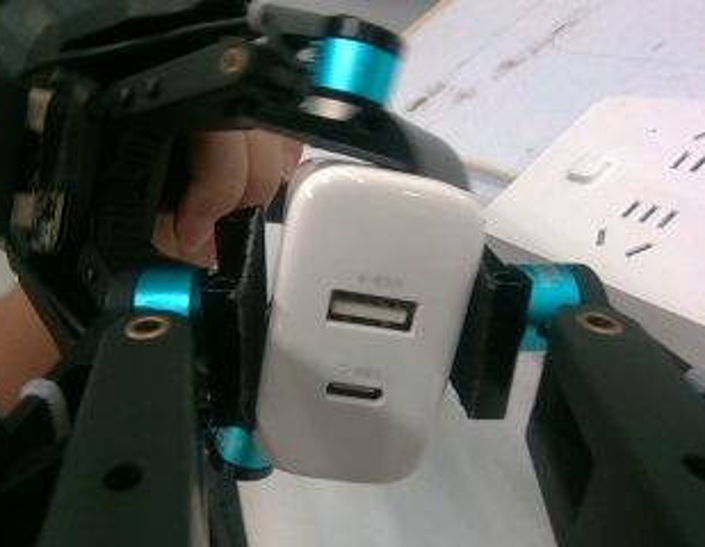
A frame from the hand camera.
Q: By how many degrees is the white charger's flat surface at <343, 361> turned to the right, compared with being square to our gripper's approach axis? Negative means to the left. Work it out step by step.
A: Normal (right, down, forward): x=0.10, y=0.23, z=-0.97
Fingers: x=-0.09, y=-0.31, z=0.95
Result: 0
